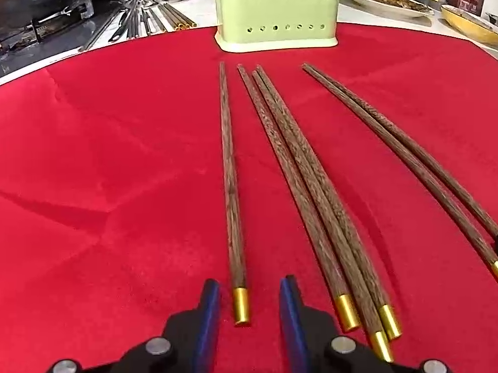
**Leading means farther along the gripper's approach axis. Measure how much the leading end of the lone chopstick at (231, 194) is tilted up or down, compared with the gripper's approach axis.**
36 deg up

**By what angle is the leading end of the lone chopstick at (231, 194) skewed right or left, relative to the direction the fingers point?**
6 deg left

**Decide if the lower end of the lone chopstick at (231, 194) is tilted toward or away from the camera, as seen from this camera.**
Toward

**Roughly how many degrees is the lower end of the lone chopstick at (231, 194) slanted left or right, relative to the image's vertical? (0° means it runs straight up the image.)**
4 deg right

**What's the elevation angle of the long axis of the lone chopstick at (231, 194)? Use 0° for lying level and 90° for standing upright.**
1 deg

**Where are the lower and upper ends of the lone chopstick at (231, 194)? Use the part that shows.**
(242, 326) and (222, 62)

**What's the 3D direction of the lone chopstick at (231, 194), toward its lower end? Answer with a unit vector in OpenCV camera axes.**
(0.09, 0.71, -0.69)

